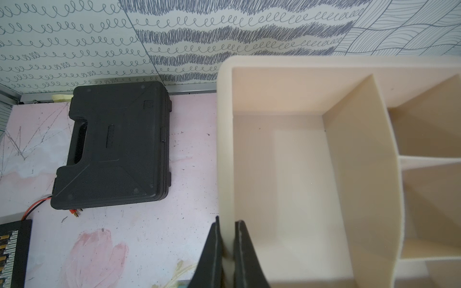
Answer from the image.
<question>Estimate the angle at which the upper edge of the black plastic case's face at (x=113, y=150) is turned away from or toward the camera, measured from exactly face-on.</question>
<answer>away by 17°</answer>
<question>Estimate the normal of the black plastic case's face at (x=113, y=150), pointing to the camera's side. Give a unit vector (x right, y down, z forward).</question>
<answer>[0.04, -0.28, -0.96]</answer>
